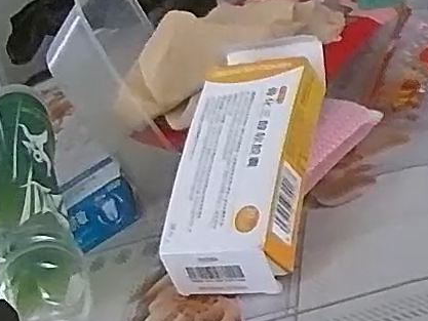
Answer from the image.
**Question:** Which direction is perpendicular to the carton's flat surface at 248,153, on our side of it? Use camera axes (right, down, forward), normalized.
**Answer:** (-0.50, -0.55, -0.67)

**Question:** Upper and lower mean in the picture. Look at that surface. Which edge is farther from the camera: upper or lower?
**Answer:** Upper.

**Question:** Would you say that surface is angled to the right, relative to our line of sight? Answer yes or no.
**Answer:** No.

